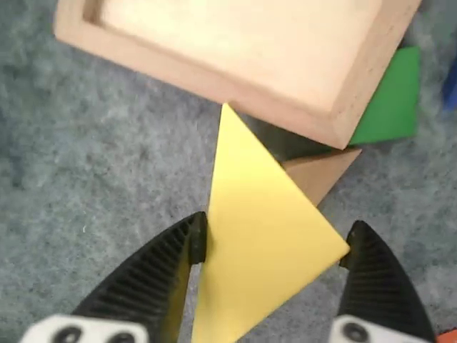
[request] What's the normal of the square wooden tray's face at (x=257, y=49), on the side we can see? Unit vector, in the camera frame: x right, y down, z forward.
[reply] x=0.00, y=0.31, z=-0.95
